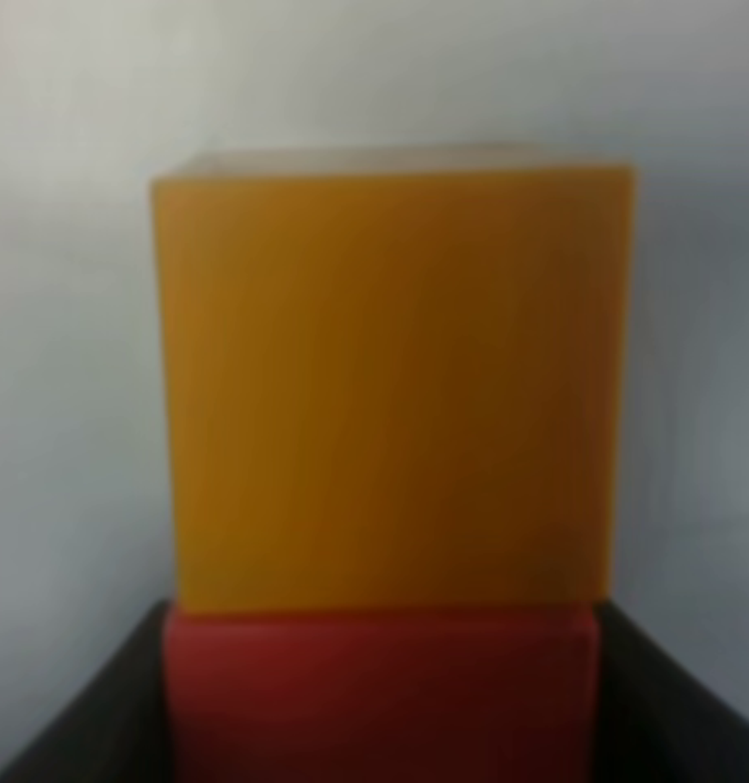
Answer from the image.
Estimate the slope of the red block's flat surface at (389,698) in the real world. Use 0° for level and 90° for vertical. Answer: 5°
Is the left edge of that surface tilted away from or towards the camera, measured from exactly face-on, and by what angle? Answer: Towards by 4°
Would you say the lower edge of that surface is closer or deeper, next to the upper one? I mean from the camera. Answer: Deeper
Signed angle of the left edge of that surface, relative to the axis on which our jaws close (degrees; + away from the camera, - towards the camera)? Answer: 0
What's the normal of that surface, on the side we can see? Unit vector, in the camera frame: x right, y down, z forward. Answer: (0.05, 0.27, -0.96)
